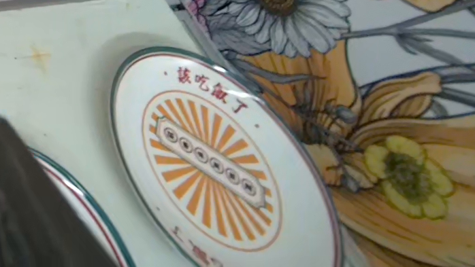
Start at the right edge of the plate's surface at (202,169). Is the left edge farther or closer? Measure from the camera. Closer
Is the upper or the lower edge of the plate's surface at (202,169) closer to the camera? Lower
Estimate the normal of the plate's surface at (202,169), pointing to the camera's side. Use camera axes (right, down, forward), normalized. [0.65, -0.38, -0.66]
